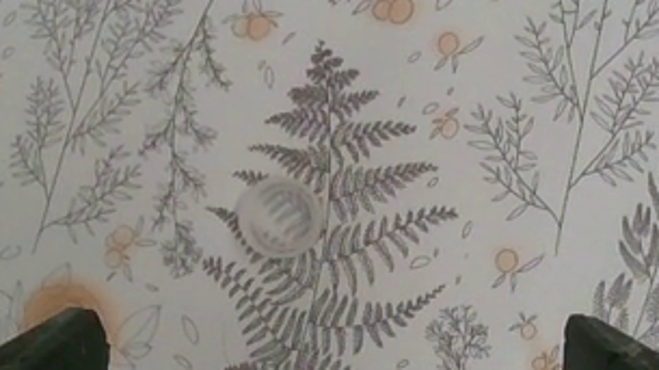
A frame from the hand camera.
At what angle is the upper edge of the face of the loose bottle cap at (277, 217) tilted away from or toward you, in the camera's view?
Away by 5 deg.

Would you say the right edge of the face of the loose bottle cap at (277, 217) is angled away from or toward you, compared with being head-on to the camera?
Toward.

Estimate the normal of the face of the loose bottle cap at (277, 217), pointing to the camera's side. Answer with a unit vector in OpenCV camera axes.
x=-0.21, y=-0.12, z=-0.97

